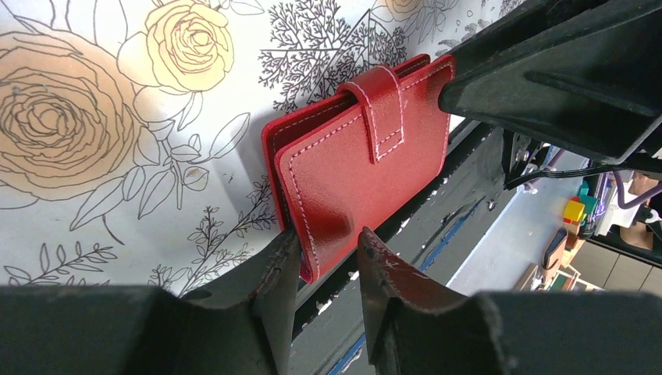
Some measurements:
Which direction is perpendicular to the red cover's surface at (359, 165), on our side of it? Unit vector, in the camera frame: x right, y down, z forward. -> [0.69, 0.36, -0.63]
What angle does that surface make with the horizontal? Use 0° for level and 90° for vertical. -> 4°
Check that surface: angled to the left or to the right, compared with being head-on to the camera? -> right
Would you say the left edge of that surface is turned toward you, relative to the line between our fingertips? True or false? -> true
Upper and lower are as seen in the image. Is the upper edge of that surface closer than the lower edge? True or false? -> true
